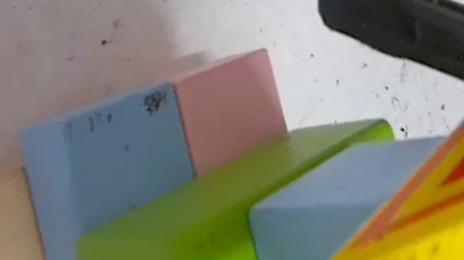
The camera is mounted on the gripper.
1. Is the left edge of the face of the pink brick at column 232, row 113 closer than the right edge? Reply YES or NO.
YES
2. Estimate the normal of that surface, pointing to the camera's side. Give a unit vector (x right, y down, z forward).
x=0.65, y=-0.09, z=-0.76
